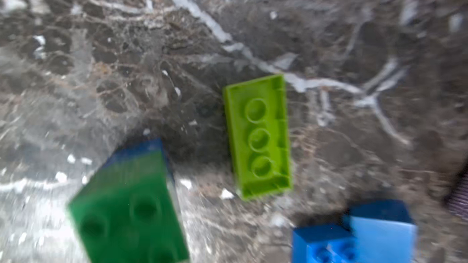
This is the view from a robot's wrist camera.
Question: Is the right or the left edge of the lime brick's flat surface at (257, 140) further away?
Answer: The right edge.

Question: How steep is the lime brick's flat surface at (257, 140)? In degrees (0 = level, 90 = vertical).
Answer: 5°.

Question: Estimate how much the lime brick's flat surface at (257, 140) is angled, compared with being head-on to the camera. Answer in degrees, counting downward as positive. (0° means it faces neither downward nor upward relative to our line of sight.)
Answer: 11

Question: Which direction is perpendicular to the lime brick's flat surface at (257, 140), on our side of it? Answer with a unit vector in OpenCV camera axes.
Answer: [0.24, 0.15, -0.96]

